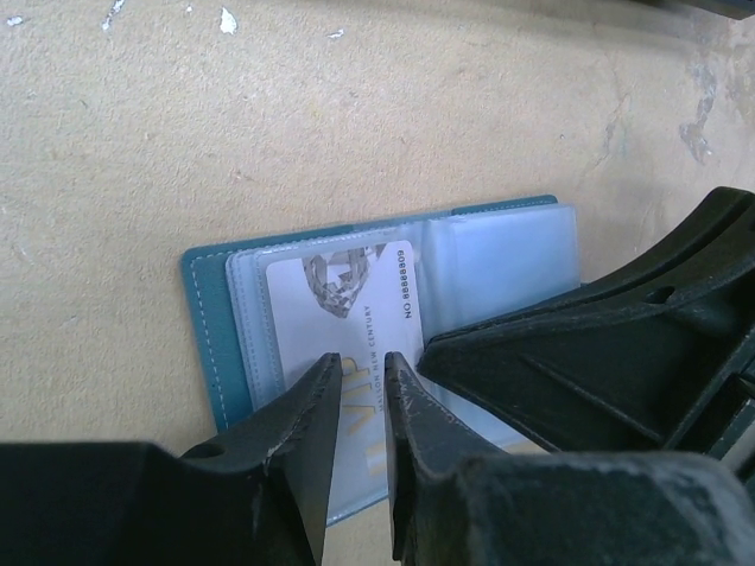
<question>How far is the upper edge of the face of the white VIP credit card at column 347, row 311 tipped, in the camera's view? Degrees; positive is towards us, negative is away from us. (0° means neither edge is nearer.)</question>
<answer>6</answer>
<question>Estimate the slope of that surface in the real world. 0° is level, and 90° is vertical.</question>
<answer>2 degrees</answer>
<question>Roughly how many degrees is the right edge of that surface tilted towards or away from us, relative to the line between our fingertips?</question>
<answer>27 degrees away from us</answer>
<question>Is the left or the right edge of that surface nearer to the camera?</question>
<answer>the left edge</answer>
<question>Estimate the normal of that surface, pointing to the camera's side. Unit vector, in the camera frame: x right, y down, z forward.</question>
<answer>[0.45, 0.05, -0.89]</answer>
